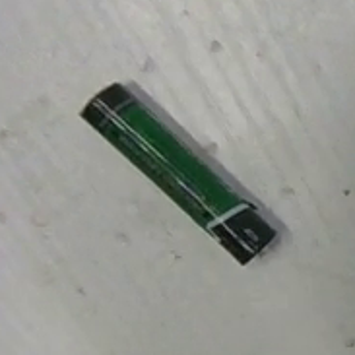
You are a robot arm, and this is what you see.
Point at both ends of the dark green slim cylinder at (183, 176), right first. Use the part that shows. (263, 250) and (95, 96)
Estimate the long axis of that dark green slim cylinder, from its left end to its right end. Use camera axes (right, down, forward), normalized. x=0.71, y=0.70, z=-0.08
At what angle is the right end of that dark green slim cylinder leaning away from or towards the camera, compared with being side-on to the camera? 4° towards
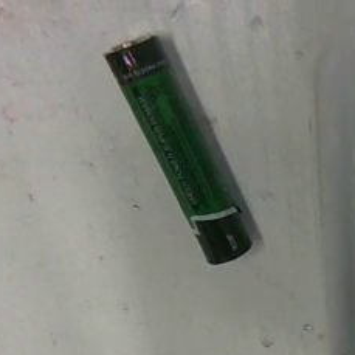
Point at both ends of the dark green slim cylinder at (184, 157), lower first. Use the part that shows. (236, 258) and (125, 44)
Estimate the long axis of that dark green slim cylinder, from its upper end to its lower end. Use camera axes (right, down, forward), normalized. x=0.43, y=0.88, z=0.17
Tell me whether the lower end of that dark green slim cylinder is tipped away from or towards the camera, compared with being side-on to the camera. away
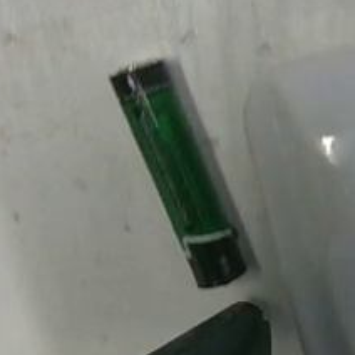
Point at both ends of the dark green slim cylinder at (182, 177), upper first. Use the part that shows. (136, 65) and (227, 283)
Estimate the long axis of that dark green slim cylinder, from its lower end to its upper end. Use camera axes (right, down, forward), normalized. x=-0.36, y=-0.93, z=-0.11
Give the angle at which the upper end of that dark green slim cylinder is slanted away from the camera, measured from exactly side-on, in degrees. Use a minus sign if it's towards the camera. -7
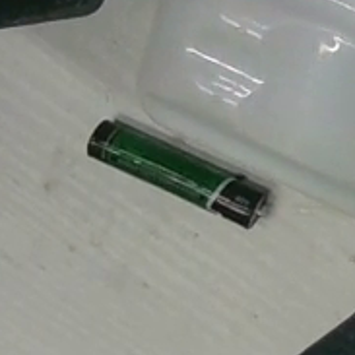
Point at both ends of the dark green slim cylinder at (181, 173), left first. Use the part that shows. (93, 134) and (265, 211)
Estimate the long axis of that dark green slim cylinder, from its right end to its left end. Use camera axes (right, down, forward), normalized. x=-0.87, y=-0.41, z=0.29
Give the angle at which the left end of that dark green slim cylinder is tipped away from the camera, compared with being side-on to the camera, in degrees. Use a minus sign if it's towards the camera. 17
